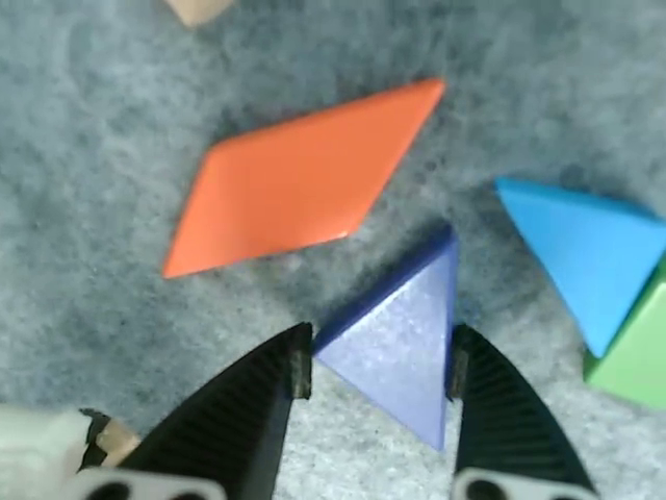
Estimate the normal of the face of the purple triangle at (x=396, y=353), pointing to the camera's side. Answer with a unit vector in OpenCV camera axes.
(-0.15, 0.45, -0.88)
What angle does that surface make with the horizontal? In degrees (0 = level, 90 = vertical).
1 deg
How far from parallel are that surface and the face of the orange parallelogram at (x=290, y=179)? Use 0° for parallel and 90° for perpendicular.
3 deg
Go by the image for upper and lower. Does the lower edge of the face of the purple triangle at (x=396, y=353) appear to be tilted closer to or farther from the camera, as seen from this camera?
farther
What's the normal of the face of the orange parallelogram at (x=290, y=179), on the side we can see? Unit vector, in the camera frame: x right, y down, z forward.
(-0.13, 0.49, -0.86)
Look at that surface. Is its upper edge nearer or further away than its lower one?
nearer
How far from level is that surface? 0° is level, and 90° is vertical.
1 deg
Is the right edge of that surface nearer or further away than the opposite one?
nearer
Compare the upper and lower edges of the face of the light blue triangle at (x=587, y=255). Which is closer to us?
upper
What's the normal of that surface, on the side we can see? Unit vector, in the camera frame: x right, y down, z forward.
(-0.17, 0.46, -0.87)
